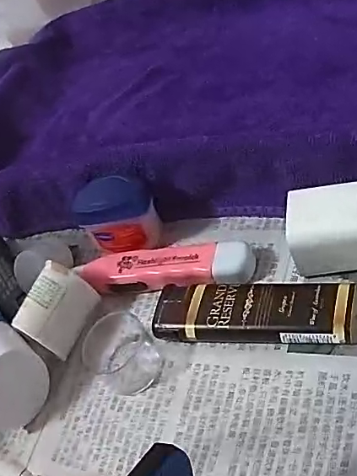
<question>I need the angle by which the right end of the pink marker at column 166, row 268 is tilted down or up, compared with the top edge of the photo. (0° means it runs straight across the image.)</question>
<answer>5° up.</answer>
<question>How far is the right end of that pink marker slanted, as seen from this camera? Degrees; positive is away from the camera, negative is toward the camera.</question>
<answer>-30</answer>
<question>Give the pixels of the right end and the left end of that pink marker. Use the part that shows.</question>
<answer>column 256, row 260 and column 76, row 277</answer>
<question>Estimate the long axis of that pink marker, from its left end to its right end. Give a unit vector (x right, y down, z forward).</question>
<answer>(0.89, -0.09, -0.46)</answer>
